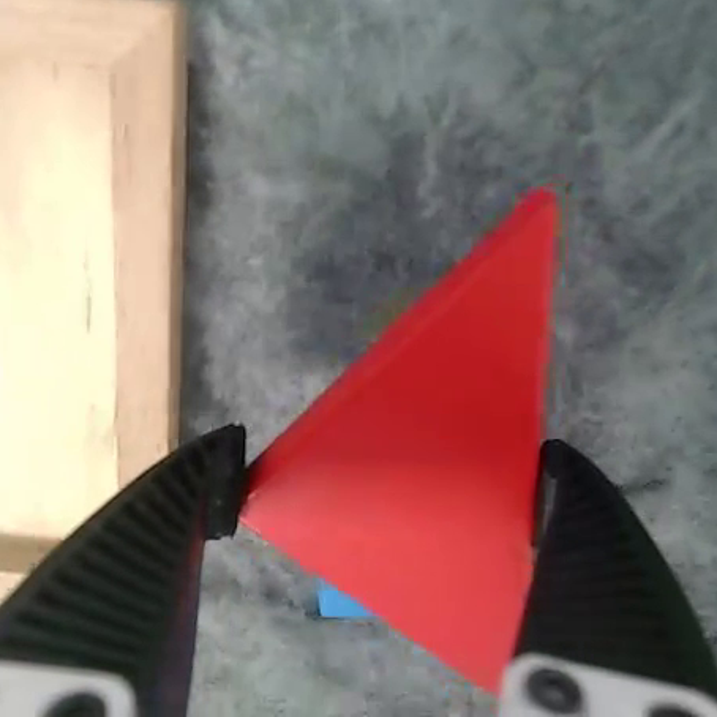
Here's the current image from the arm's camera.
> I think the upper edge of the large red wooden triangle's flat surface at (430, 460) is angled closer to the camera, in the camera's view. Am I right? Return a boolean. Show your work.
Normal (right, down, forward): x=0.08, y=0.41, z=-0.91
Result: true
